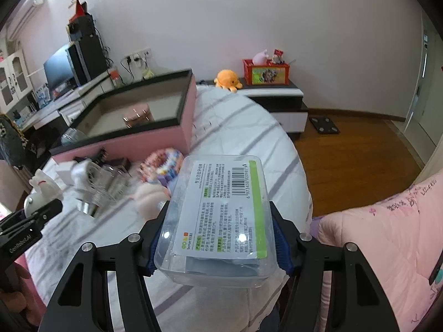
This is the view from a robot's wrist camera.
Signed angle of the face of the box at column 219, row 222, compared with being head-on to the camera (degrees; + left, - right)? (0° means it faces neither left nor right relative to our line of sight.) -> 0
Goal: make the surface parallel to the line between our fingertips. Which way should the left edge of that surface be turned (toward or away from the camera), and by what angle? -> 0 degrees.
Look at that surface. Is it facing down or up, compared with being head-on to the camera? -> Up.
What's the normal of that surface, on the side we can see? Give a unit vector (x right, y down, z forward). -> (0.01, -0.75, -0.66)
